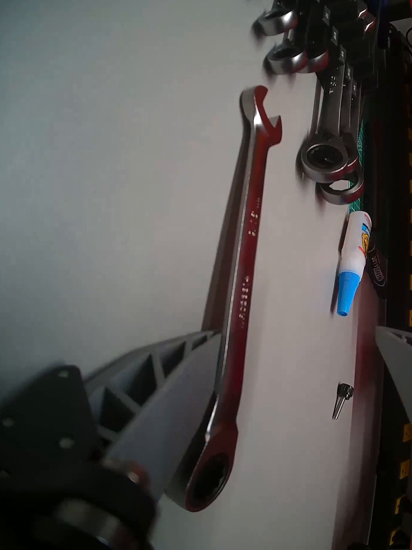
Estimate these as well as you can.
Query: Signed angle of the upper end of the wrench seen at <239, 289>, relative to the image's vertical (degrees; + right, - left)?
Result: 7
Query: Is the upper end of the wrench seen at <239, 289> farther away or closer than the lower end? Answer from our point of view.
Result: farther away
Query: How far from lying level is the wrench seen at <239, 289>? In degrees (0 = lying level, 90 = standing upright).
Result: 3 degrees
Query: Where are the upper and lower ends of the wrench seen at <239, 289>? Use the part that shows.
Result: <269, 87> and <216, 512>
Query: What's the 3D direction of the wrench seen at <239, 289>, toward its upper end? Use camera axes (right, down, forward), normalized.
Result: x=0.15, y=-0.97, z=0.21
